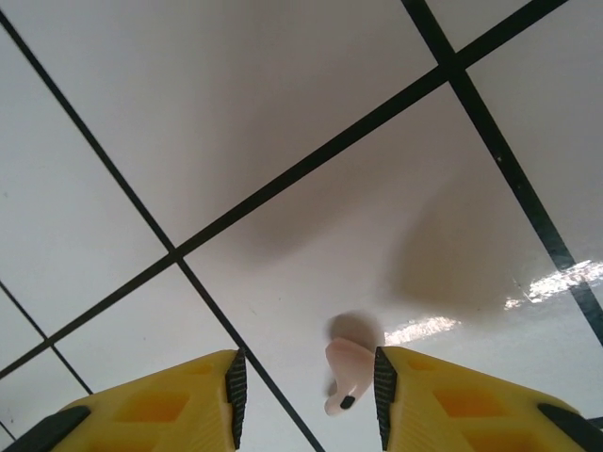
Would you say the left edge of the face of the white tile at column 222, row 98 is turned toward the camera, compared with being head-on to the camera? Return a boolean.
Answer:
False
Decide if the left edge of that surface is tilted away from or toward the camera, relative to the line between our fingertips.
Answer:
Away from the camera
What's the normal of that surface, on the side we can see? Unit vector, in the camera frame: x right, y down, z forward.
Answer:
[-0.33, 0.35, -0.88]
